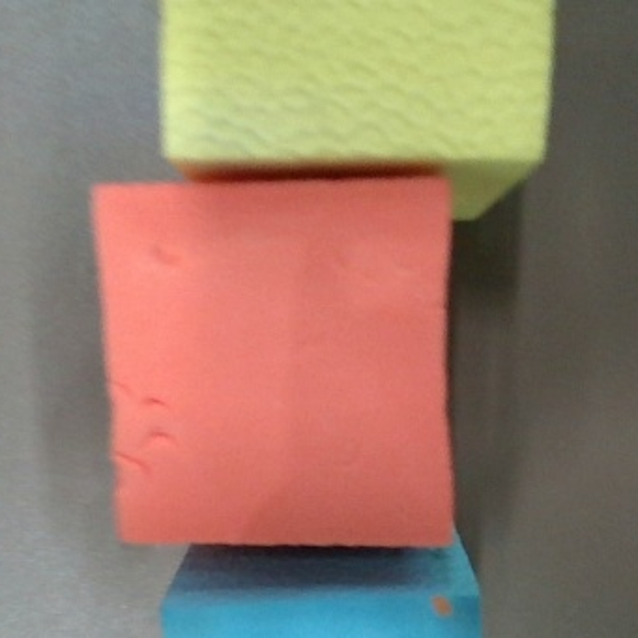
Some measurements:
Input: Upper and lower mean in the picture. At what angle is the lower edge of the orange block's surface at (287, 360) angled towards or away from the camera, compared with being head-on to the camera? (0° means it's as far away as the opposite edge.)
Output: Away by 3°
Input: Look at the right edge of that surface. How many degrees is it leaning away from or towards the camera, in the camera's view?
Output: Towards by 3°
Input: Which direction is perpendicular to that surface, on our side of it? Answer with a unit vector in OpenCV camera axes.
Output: [-0.01, 0.00, -1.00]
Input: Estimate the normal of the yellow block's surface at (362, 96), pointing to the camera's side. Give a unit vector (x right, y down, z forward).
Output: [0.00, -0.03, -1.00]
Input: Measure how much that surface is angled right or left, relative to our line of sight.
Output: Right by 3°
